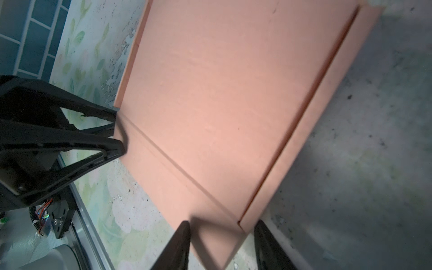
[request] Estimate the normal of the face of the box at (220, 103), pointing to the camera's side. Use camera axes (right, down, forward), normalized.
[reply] [-0.55, -0.07, -0.83]
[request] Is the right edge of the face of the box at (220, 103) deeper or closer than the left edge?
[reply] closer
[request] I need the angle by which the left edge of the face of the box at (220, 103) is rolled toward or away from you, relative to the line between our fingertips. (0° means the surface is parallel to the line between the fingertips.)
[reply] 32 degrees away from me
